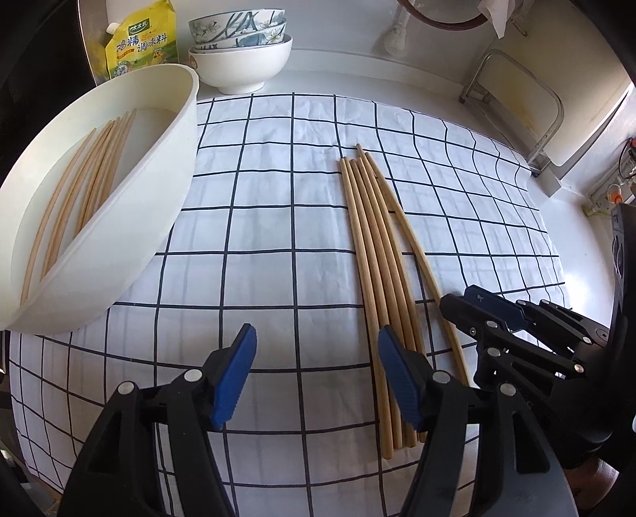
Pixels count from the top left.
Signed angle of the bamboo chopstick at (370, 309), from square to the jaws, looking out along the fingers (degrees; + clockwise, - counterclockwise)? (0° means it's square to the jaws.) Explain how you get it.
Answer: Ends: upper (341, 159); lower (387, 459)
Axis, lower to upper (right, down, forward): x=-0.10, y=-0.91, z=0.41
Fingers: x=-0.01, y=-0.23, z=0.97
Result: -7
